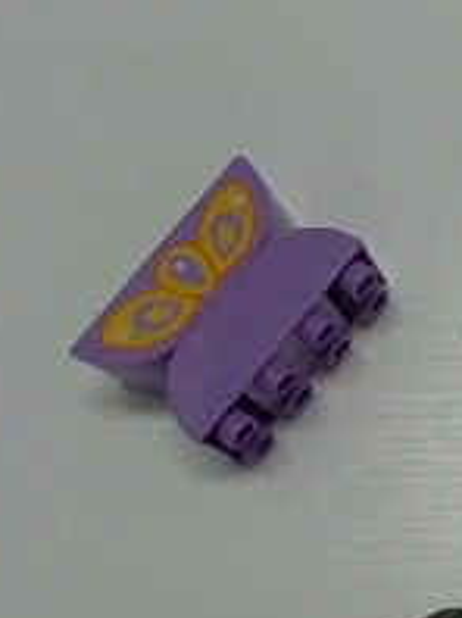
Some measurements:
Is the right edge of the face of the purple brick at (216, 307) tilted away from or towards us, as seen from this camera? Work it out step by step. Normal (right, down, forward): [-0.28, -0.27, -0.92]
Result: Towards us.
